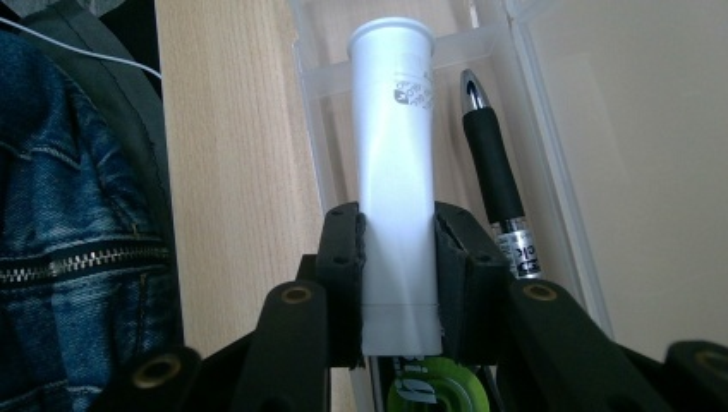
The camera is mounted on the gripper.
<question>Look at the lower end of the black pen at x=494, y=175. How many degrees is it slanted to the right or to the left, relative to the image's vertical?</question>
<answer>to the right by 16°</answer>
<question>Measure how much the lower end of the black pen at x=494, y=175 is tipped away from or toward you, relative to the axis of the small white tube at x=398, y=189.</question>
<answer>away from me by 3°</answer>
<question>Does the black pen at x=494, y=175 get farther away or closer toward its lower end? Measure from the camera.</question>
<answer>closer</answer>
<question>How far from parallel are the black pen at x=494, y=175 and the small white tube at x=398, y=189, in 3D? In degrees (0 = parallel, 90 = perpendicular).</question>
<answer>12°</answer>
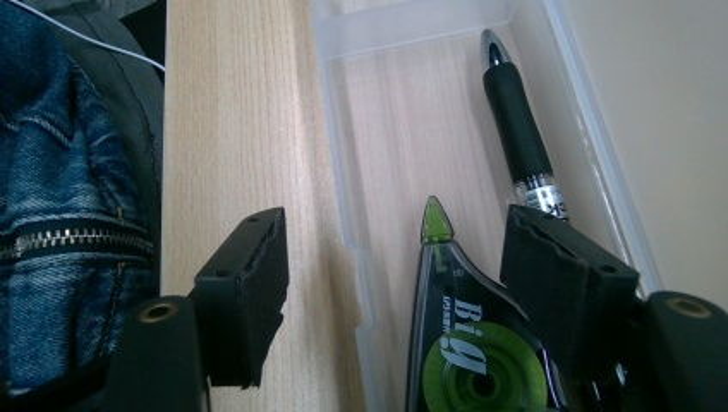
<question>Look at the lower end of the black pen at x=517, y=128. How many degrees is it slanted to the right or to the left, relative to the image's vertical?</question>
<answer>to the right by 18°</answer>
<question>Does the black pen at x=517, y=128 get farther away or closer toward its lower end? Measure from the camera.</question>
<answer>closer</answer>
